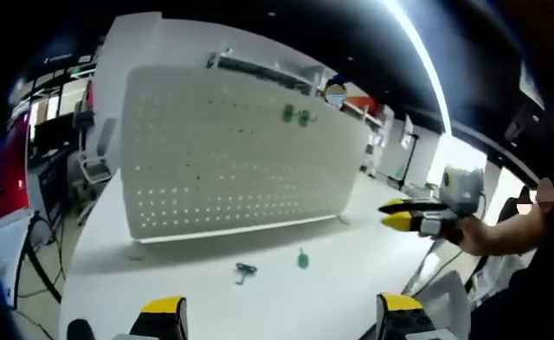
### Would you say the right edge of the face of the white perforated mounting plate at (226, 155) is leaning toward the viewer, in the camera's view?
No.

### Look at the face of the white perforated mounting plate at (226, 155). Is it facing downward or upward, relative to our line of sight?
Down.

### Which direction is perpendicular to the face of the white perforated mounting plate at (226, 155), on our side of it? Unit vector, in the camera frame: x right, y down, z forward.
[0.51, 0.33, -0.79]

